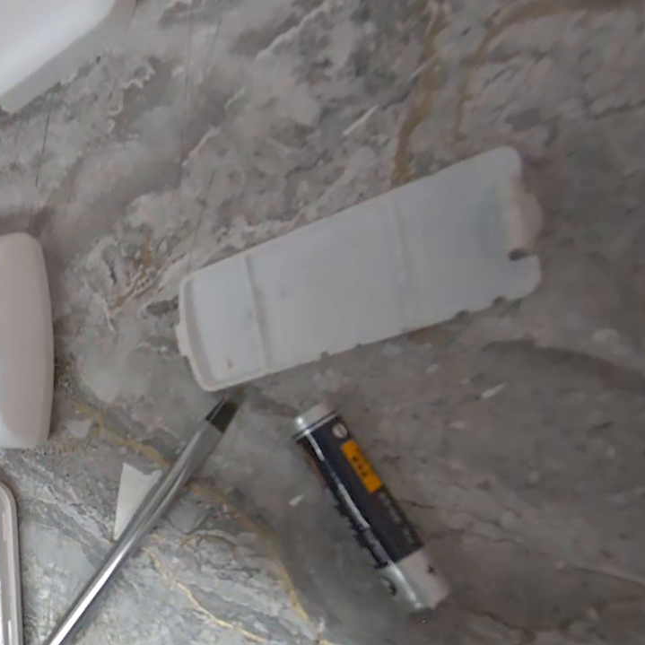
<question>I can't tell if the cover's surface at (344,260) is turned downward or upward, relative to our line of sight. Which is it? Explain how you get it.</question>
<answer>Normal (right, down, forward): x=-0.06, y=-0.08, z=-0.99
Result: Up.</answer>
